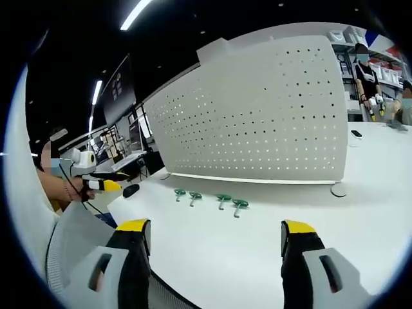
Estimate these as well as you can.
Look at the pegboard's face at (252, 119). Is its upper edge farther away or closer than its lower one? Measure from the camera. closer
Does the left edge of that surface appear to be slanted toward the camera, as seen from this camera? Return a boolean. false
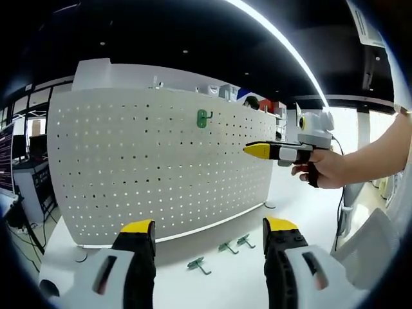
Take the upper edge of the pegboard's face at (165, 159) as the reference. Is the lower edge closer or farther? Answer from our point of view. farther
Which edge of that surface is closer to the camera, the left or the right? left
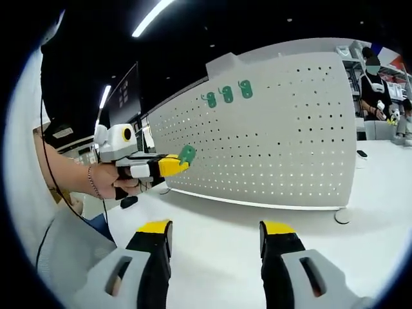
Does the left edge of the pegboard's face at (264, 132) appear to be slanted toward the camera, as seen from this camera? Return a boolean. false
